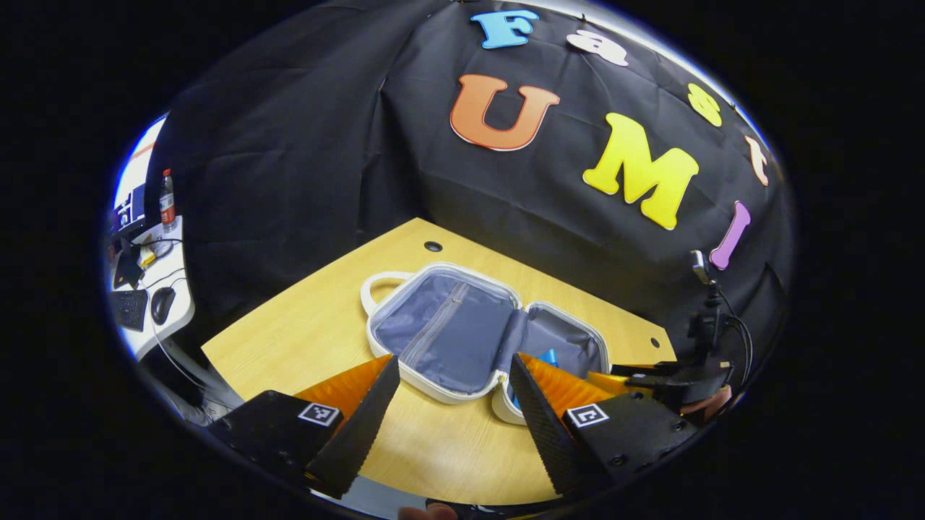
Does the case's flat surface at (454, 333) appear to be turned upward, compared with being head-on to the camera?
Yes
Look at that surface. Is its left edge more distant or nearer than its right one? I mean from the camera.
Nearer
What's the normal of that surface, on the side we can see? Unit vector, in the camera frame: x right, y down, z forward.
(0.35, -0.75, -0.56)
